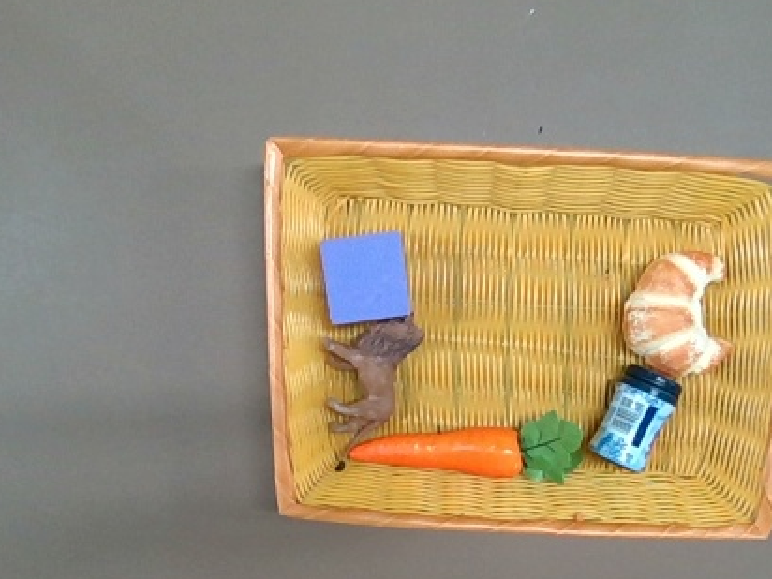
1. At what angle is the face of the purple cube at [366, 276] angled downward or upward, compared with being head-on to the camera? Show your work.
Normal (right, down, forward): [0.06, -0.01, -1.00]
Result: Up by 1°.
